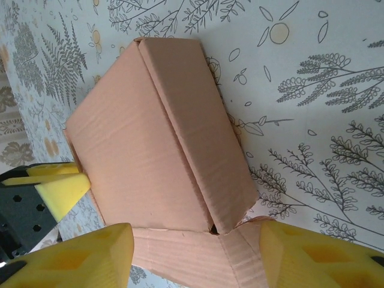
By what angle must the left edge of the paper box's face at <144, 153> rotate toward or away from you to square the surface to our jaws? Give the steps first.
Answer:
Normal (right, down, forward): x=-0.67, y=0.29, z=-0.68
Line between the fingertips: x=1.00, y=-0.02, z=-0.01
Result: Turn it toward me by 42 deg
